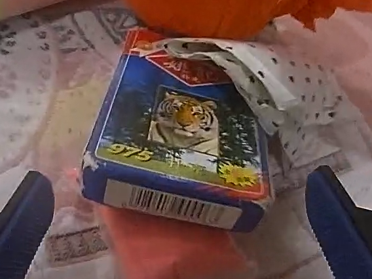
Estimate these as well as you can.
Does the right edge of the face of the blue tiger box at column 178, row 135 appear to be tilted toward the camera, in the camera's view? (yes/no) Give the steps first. Normal (right, down, forward): x=0.28, y=-0.65, z=-0.71
Result: No.
